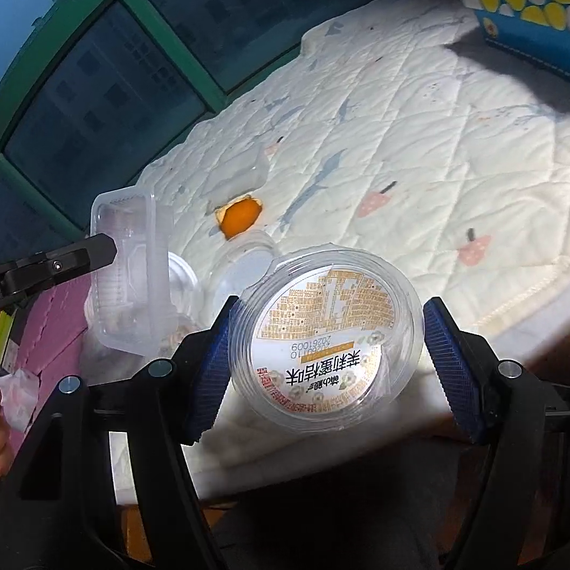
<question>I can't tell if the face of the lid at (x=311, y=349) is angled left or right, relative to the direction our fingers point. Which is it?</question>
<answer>Right</answer>
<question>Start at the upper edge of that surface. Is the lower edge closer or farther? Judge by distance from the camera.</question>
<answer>Farther</answer>
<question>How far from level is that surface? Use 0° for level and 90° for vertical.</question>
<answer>73°</answer>
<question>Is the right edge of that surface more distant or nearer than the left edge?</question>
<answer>More distant</answer>
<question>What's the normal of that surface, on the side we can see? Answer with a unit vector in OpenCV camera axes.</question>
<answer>x=0.31, y=0.24, z=-0.92</answer>
